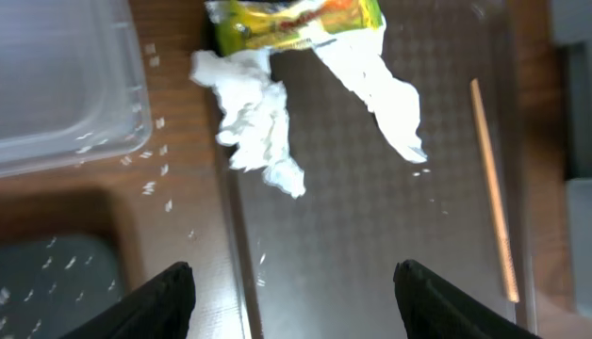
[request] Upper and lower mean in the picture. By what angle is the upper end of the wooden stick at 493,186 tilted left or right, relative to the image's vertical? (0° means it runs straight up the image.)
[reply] 10° left
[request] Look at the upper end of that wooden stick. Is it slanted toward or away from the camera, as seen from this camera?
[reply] toward
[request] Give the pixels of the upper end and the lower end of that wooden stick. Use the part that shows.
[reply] 473,79 and 513,301
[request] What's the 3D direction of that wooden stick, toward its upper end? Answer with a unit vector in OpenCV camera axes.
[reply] (-0.24, -0.96, -0.11)
